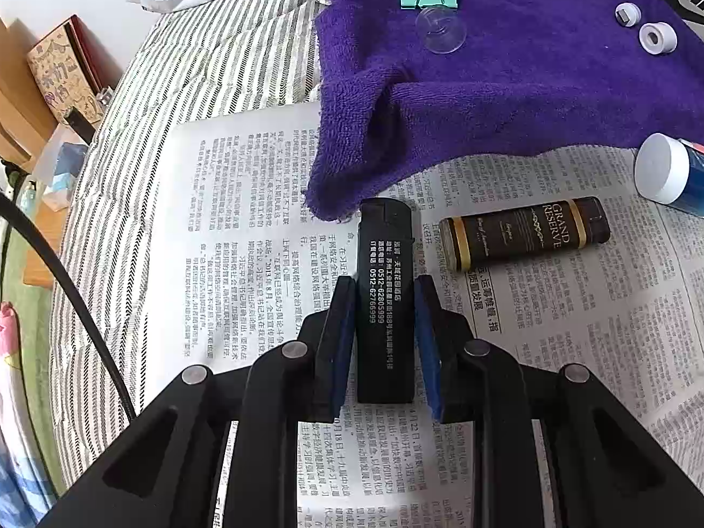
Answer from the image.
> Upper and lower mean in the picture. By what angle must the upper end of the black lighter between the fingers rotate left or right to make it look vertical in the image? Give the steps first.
Ends: upper (384, 198); lower (388, 403)
Result: turn it 1° right
